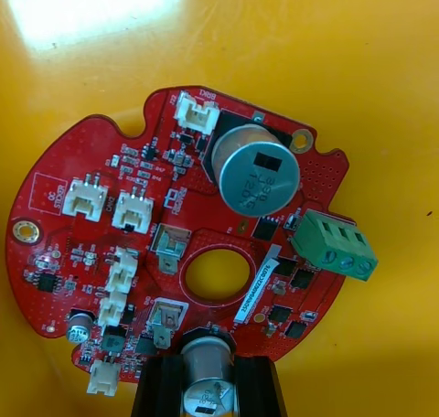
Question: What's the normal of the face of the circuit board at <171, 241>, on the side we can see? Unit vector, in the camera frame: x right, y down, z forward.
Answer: (0.15, 0.41, -0.90)

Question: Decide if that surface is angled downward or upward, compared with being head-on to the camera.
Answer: downward

